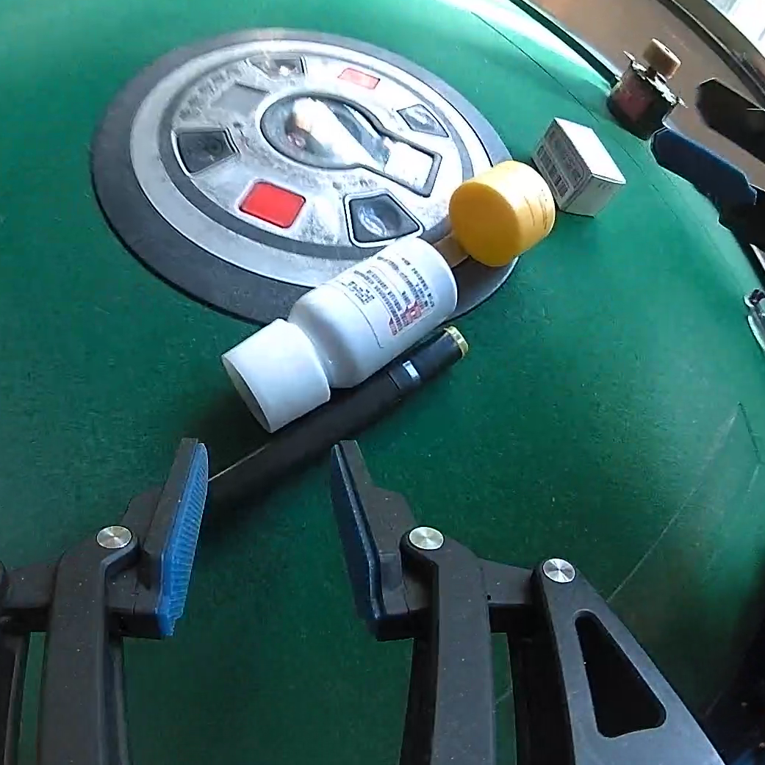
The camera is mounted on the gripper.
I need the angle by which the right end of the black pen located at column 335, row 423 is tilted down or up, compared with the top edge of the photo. 33° up.
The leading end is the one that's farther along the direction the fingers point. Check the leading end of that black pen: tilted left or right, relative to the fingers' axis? Right.
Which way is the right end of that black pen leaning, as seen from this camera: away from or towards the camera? Away.
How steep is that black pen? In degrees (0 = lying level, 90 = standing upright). 4°.
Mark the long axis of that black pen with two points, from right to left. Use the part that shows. column 463, row 336 and column 203, row 503
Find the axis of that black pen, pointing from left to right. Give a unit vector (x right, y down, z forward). [0.77, -0.51, 0.38]
